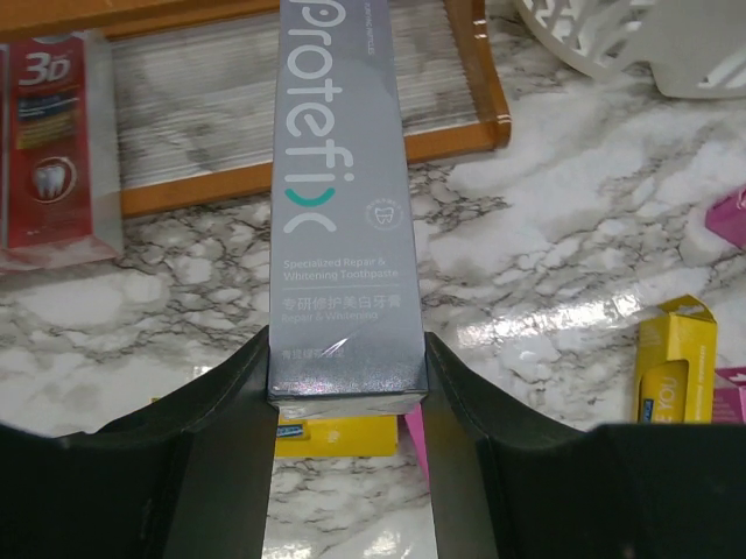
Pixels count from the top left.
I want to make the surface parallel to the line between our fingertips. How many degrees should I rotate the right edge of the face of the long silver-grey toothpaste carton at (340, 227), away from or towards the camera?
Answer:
Turn it towards the camera by 3°
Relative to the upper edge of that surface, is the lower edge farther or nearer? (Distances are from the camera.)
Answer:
Nearer
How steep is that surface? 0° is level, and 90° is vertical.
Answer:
11°
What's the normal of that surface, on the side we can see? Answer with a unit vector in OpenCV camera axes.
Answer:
(0.05, -0.41, -0.91)
